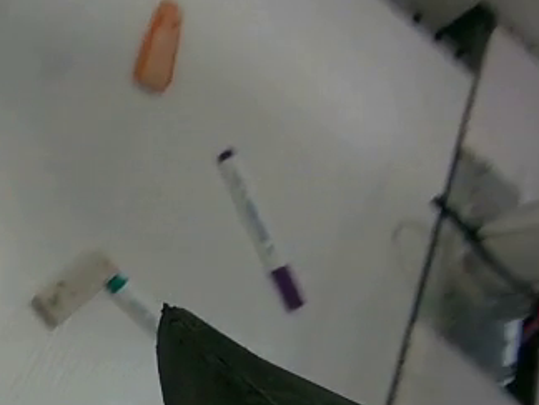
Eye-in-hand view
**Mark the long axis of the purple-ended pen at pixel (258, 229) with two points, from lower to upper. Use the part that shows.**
(297, 309) and (220, 152)

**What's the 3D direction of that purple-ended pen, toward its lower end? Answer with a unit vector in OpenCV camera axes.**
x=0.43, y=0.89, z=-0.15

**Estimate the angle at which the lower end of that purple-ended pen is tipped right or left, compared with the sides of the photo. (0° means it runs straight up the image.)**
26 degrees right

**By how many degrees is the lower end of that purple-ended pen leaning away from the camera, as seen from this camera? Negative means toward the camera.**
-7

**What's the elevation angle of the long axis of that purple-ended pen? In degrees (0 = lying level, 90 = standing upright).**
1 degree

